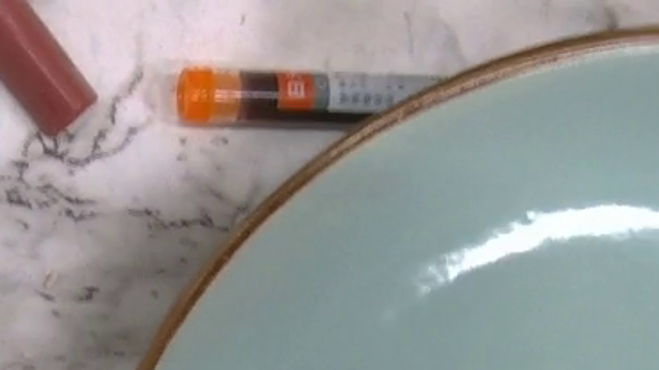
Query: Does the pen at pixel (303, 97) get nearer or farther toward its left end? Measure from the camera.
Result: nearer
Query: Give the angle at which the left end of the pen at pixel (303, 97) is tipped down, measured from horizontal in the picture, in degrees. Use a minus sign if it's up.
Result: 2
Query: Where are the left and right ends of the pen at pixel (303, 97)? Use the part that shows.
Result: (175, 101) and (438, 94)
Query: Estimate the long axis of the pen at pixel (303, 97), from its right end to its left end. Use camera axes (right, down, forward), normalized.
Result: [-0.91, 0.02, -0.41]
